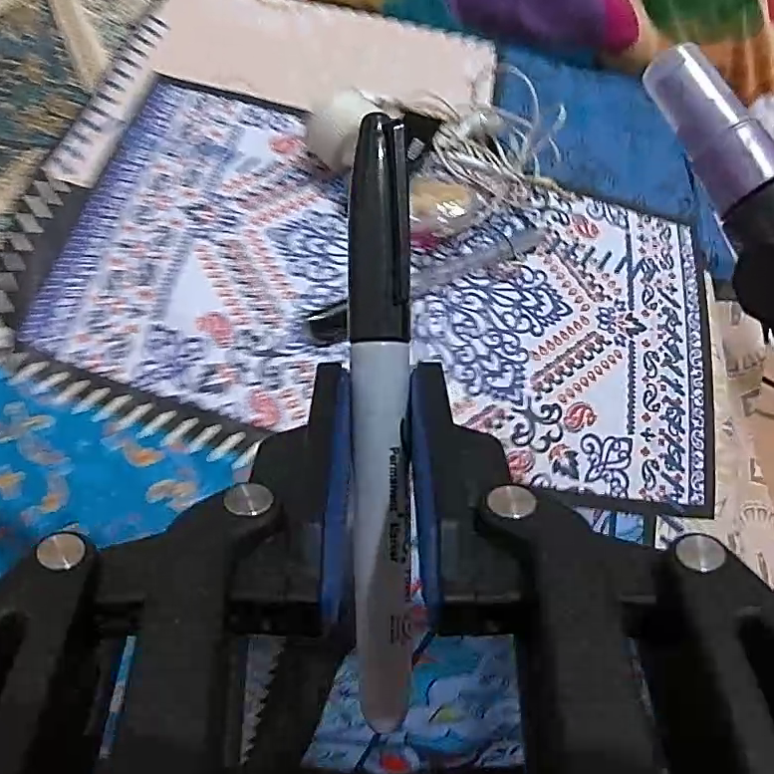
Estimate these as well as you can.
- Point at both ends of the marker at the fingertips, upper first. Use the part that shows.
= x=378, y=114 and x=382, y=732
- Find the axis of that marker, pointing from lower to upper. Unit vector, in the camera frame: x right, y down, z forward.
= [-0.01, -1.00, 0.02]
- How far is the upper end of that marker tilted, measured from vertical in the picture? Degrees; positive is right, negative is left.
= 0
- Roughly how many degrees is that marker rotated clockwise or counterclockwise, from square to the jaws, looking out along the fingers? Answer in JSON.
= {"direction": "counterclockwise", "degrees": 1}
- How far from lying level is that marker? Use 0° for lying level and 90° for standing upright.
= 18°
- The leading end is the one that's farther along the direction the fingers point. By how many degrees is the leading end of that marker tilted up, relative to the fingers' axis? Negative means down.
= 59
